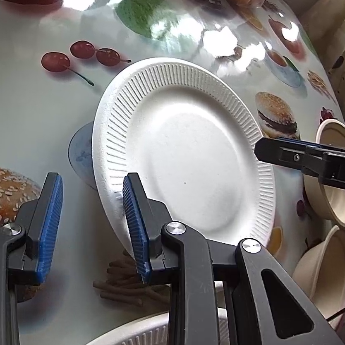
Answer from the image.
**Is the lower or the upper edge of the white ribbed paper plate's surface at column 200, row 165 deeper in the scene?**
upper

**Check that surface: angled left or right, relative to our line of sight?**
right

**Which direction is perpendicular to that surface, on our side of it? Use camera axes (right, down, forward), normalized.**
(0.59, -0.23, -0.77)

